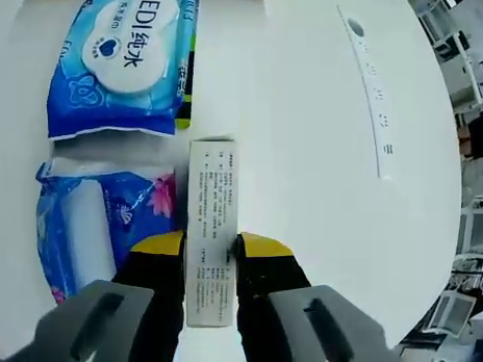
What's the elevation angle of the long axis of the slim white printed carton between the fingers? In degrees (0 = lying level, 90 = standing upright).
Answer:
17 deg
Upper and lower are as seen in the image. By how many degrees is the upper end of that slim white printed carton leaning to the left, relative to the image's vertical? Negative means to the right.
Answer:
-3
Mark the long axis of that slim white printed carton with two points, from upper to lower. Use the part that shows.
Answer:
(x=216, y=137) and (x=206, y=328)
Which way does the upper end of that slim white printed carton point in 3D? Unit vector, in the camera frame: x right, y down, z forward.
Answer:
(-0.01, -0.95, 0.32)
